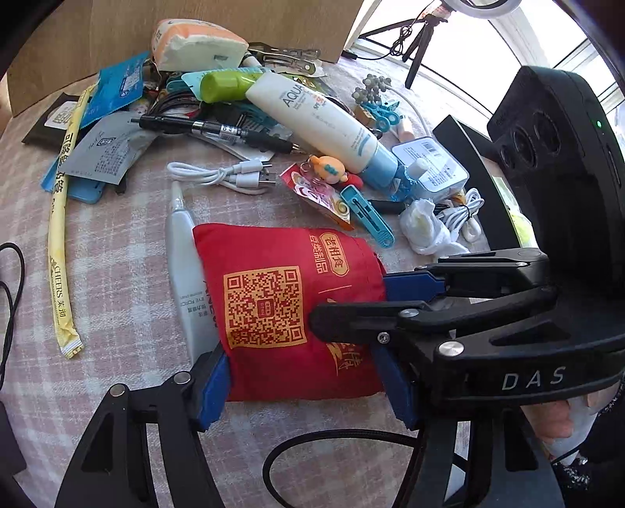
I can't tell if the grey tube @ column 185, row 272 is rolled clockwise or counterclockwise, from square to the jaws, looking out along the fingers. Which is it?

Counterclockwise.

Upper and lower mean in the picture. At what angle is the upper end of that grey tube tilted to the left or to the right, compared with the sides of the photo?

10° to the left.

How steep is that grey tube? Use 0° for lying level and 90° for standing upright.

1°.

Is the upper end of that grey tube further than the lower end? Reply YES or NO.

YES

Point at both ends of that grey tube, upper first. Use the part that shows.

column 175, row 181 and column 207, row 360

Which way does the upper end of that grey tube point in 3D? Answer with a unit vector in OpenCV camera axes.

x=-0.31, y=-0.92, z=0.24

